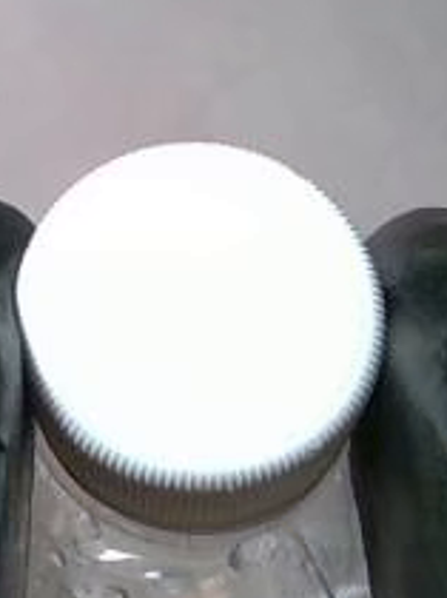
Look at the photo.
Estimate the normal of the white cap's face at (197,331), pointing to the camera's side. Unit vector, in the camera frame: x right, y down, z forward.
[0.04, -0.49, -0.87]

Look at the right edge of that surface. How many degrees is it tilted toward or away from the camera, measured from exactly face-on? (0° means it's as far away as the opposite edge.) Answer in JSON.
{"direction": "away", "degrees": 2}

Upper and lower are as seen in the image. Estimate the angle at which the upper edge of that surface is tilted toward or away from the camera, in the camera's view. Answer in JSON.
{"direction": "away", "degrees": 28}

